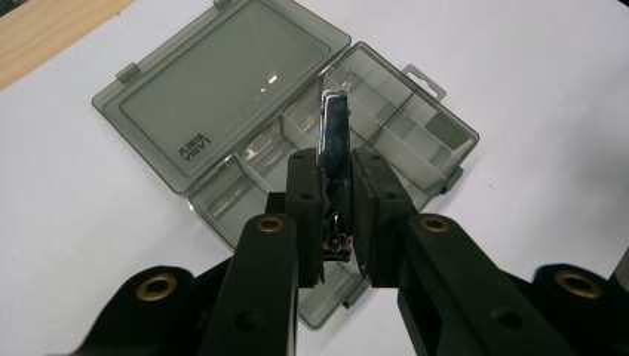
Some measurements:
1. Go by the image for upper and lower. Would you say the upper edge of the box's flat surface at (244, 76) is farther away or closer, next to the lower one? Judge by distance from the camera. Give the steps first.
Normal (right, down, forward): (0.08, -0.24, -0.97)
Result: Farther away.
